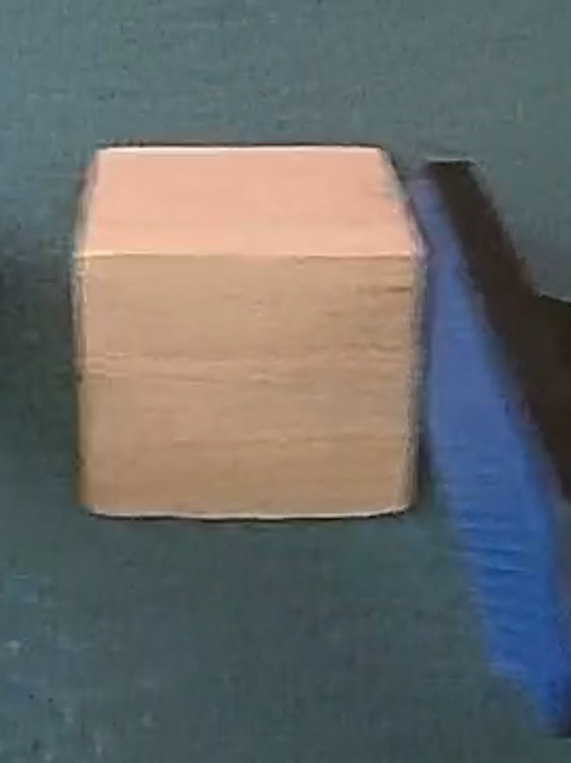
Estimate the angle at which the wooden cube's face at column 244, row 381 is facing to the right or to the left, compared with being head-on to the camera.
0 degrees
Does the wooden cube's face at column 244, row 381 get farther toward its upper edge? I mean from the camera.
no
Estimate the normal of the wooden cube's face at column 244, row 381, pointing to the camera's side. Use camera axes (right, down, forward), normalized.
x=0.03, y=0.51, z=-0.86
